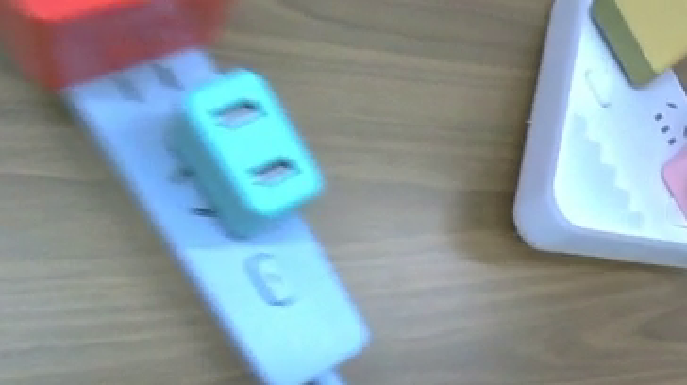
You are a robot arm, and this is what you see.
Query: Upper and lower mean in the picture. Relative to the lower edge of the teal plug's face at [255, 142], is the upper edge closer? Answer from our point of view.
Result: No.
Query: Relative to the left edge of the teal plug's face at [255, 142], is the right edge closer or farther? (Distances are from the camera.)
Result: Farther.
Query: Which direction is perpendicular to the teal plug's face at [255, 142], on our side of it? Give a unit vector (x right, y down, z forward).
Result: x=0.28, y=-0.21, z=-0.94
